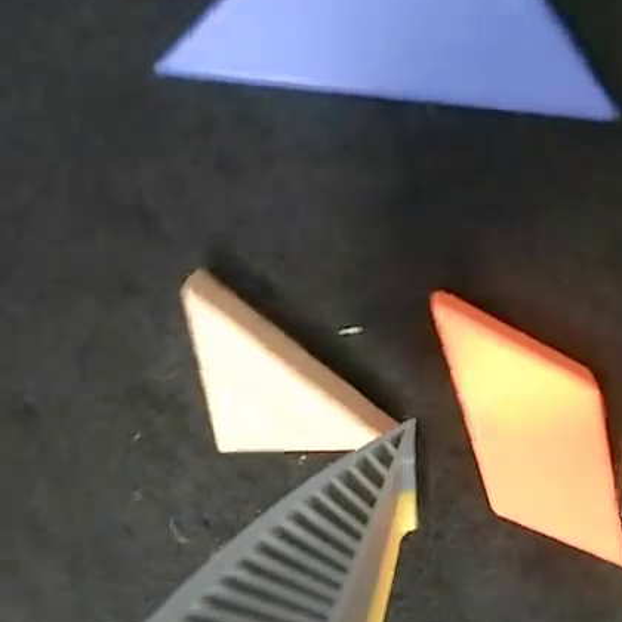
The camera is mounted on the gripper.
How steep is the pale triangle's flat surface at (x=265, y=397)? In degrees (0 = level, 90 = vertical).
1°
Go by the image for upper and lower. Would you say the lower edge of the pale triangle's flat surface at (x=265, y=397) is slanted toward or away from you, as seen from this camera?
Away from me
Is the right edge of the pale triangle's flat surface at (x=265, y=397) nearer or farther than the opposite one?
Nearer
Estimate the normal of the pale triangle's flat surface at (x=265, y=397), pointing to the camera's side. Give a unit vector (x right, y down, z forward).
[-0.16, 0.47, -0.87]
